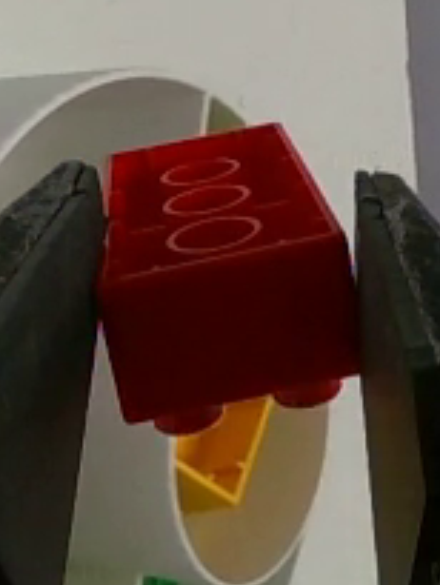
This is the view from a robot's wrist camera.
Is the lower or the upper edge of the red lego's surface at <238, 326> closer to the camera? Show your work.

Normal (right, down, forward): x=0.05, y=0.37, z=-0.93
Result: The upper edge.

